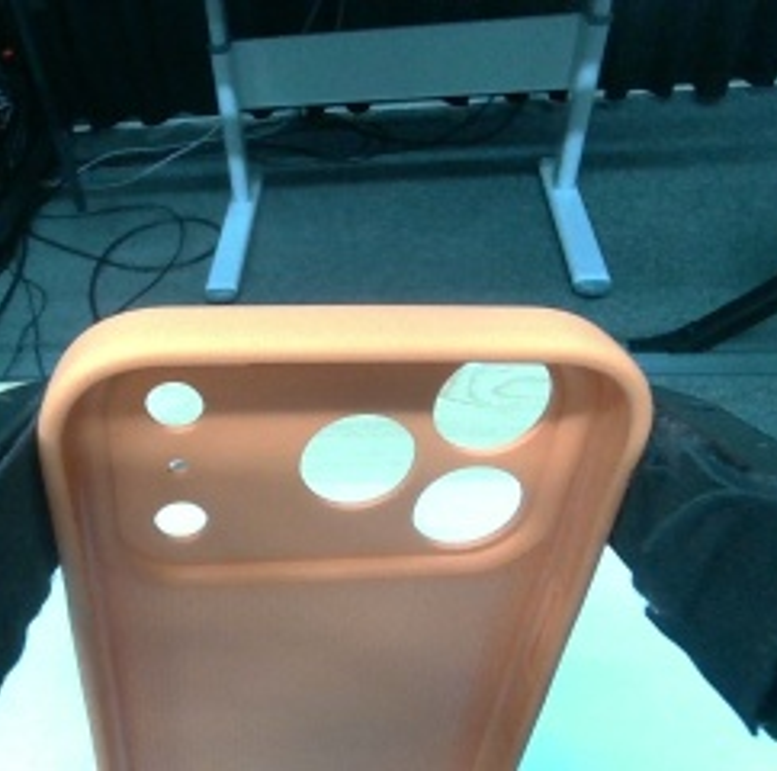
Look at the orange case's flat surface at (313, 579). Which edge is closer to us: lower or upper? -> Upper
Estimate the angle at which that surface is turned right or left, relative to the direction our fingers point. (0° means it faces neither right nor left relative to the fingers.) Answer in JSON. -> {"direction": "right", "degrees": 2}
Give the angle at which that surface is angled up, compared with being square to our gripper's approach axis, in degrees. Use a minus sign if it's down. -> -7
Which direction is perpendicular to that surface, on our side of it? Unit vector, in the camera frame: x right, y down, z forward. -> x=0.19, y=0.43, z=-0.88
